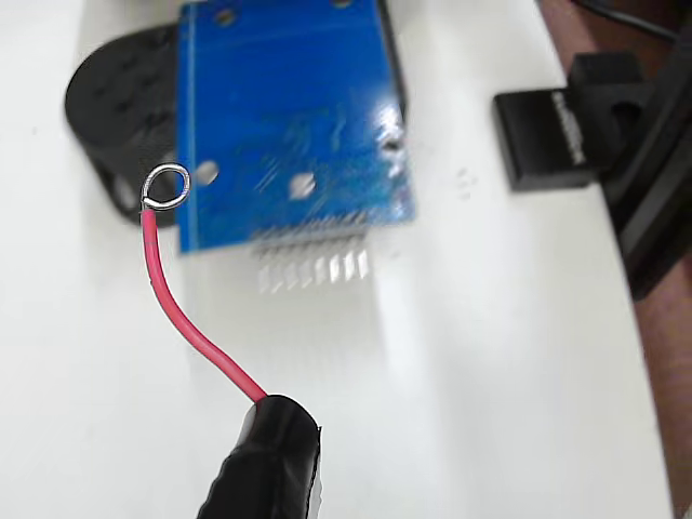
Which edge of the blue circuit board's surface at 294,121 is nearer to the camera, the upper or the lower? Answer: The lower edge
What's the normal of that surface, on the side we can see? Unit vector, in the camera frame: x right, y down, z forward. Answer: x=-0.03, y=-0.40, z=-0.92
